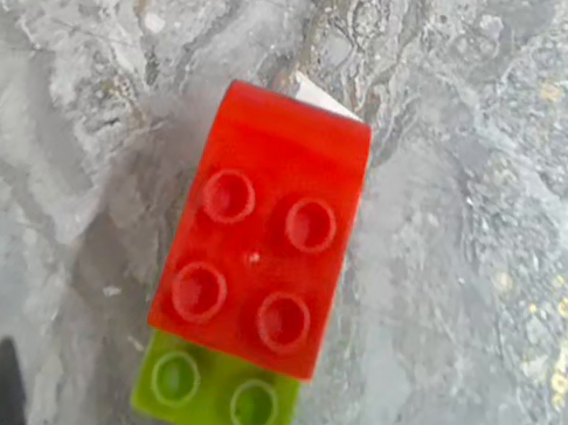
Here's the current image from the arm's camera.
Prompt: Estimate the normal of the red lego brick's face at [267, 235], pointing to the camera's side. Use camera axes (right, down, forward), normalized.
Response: [0.06, -0.10, -0.99]

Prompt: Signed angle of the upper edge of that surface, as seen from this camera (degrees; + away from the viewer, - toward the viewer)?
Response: 5

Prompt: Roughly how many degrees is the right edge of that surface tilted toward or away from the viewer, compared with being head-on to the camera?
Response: 2 degrees away.

